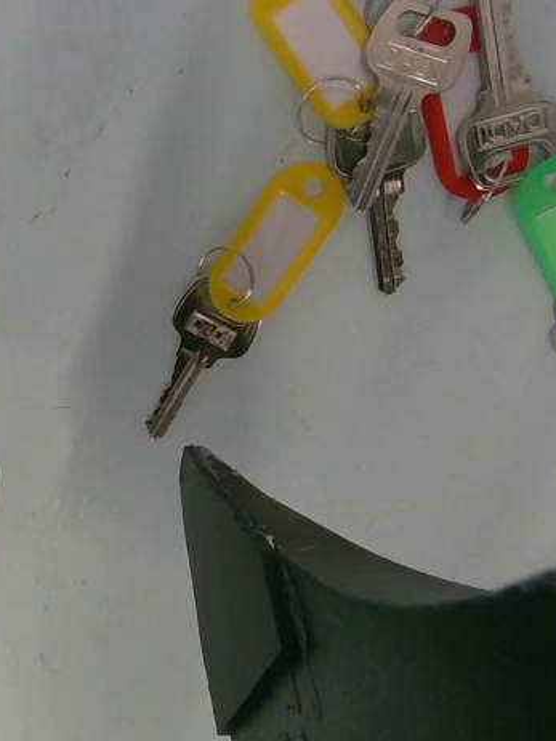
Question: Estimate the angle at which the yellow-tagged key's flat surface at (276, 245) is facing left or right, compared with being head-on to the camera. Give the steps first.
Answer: Normal (right, down, forward): x=0.09, y=0.15, z=-0.98
Result: 5 degrees right.

